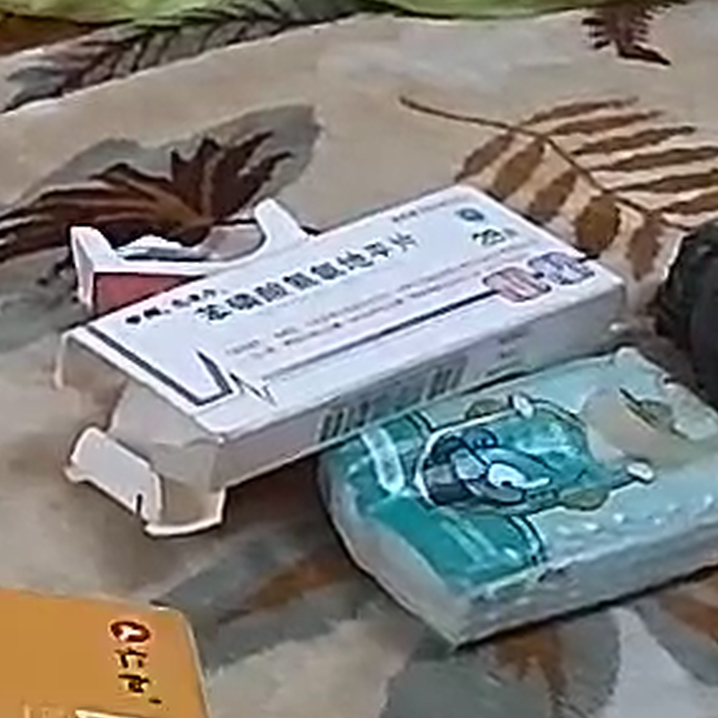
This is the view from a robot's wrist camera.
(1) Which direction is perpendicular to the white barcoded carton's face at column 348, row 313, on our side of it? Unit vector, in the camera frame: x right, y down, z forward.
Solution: (0.09, -0.84, -0.53)
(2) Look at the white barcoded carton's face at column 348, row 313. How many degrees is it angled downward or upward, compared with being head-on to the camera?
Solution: up by 59°
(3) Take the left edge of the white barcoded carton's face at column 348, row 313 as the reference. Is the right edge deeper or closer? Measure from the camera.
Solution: deeper
